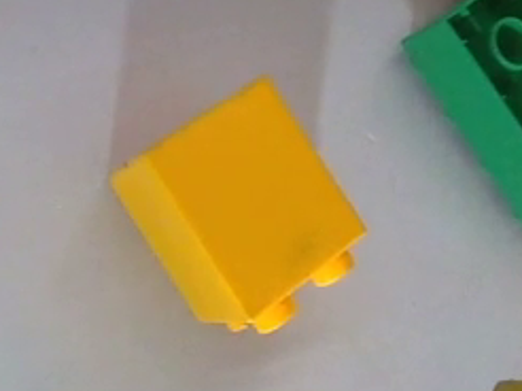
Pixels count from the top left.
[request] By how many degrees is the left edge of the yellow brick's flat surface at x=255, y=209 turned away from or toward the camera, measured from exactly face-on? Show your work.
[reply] Normal (right, down, forward): x=0.37, y=-0.13, z=-0.92
Result: 21 degrees toward
